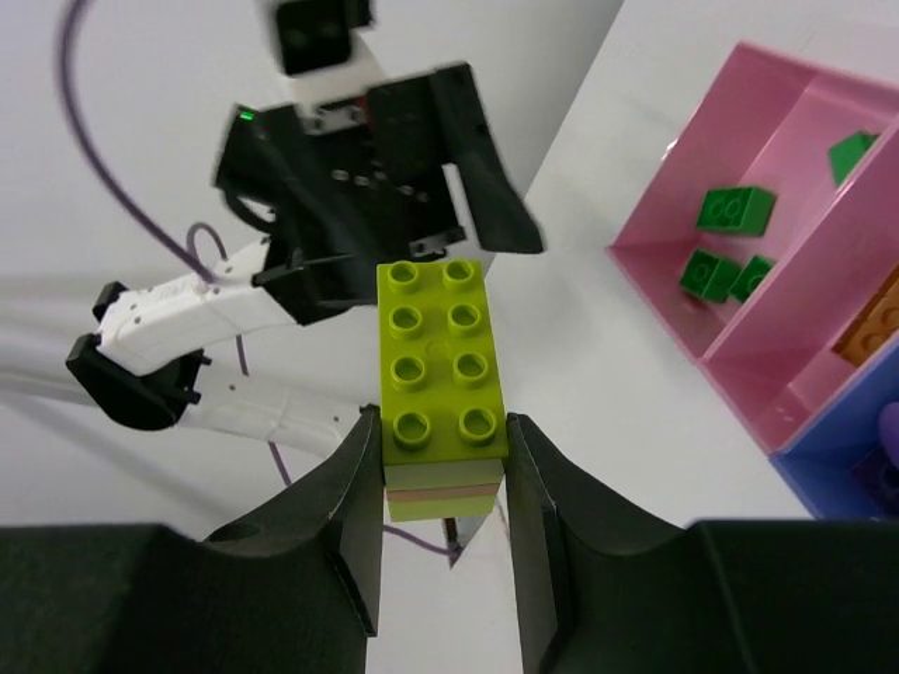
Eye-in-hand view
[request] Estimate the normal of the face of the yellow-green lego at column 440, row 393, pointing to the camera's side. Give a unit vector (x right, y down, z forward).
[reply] [-0.02, -0.59, -0.80]
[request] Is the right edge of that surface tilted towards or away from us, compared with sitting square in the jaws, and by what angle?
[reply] Towards us by 1°
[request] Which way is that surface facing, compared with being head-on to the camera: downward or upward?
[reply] Upward
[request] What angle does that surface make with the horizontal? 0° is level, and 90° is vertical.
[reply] 63°
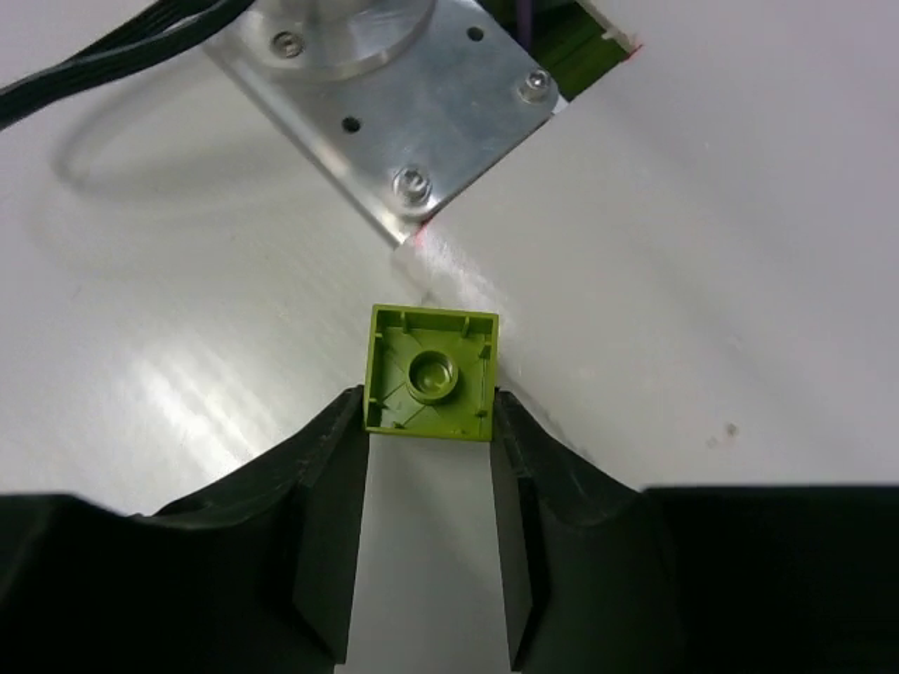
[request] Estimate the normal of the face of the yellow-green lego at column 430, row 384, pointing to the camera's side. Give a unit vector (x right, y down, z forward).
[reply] [0.05, -0.21, -0.98]
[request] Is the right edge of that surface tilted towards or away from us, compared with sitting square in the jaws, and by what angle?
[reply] Away from us by 3°
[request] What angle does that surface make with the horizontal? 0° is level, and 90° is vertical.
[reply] 4°
